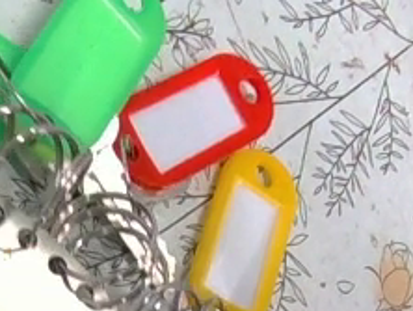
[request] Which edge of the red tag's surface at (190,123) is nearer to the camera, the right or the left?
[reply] left
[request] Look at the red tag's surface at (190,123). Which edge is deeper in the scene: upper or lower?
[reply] upper
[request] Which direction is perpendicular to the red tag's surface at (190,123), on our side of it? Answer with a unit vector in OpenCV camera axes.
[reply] [0.55, -0.35, -0.76]
